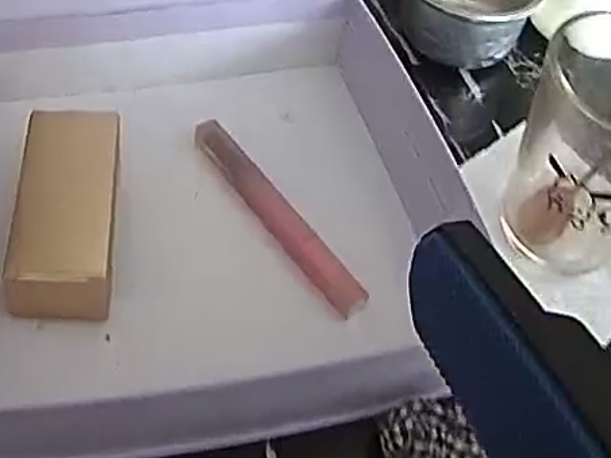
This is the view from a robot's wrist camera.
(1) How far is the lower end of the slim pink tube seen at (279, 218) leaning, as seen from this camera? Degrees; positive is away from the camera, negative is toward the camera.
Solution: -27
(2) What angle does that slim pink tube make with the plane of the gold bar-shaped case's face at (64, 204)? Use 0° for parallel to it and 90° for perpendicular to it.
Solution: 0°
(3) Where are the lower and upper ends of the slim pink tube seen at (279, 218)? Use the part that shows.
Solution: (358, 311) and (198, 124)
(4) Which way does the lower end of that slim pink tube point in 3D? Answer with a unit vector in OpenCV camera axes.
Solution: [0.60, 0.69, -0.41]
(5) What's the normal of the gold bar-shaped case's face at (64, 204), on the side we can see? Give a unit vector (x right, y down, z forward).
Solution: [0.16, -0.60, -0.78]
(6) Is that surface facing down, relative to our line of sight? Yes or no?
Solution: no
